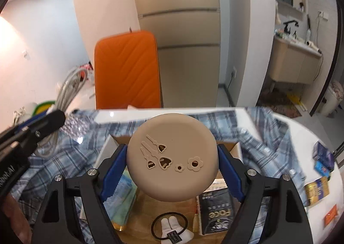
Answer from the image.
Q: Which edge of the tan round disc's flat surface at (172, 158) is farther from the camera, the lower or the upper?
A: upper
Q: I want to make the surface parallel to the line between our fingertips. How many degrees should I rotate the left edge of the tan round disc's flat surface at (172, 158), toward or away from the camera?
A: turn it toward the camera by 2 deg
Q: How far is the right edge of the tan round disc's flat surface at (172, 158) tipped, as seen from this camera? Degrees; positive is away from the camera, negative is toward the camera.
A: -2
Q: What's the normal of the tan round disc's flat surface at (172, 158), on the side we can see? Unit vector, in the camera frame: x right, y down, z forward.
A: (-0.03, -0.48, -0.88)
